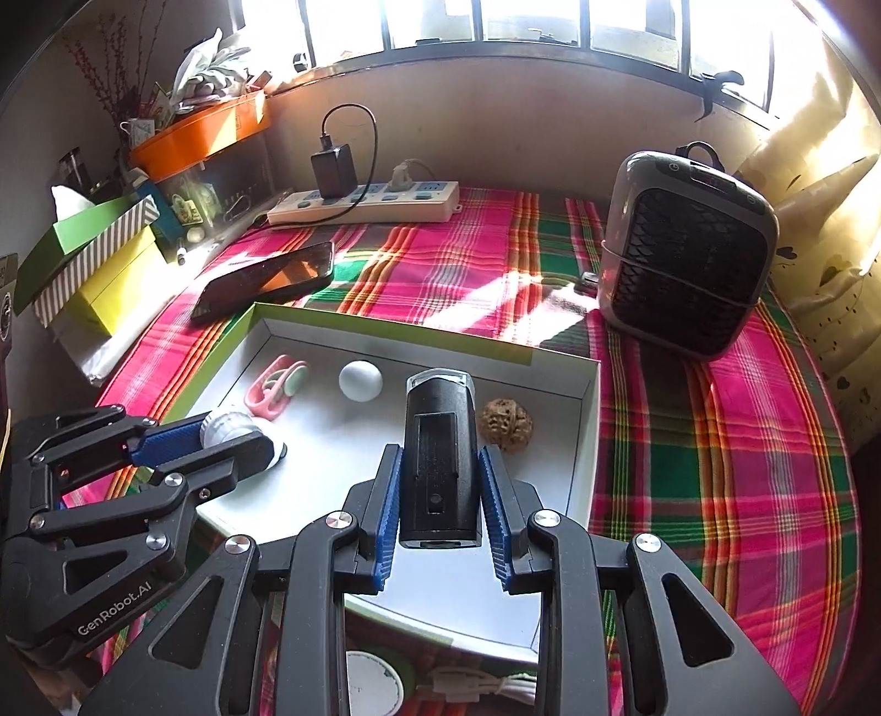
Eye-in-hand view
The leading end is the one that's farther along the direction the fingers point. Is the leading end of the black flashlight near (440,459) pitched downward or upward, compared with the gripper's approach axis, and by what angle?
38 deg up
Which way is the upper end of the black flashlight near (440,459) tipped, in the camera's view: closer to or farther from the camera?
farther
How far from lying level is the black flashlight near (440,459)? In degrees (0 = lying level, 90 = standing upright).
3 deg
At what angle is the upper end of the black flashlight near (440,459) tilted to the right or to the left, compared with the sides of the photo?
1 deg right
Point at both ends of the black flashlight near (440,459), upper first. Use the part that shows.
(442,368) and (438,549)
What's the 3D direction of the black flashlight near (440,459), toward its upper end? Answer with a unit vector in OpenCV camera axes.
x=0.02, y=-0.78, z=0.63
